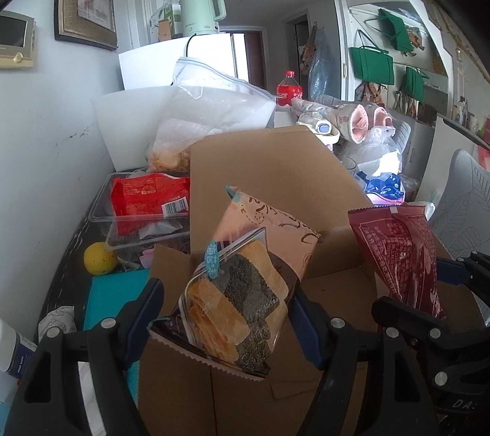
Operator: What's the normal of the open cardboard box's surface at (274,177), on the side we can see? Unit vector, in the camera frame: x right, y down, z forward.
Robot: [-0.01, -0.67, -0.74]
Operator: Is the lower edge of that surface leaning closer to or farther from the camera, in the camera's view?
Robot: closer
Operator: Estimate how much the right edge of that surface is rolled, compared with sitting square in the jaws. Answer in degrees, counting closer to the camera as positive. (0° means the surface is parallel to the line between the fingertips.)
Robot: 6
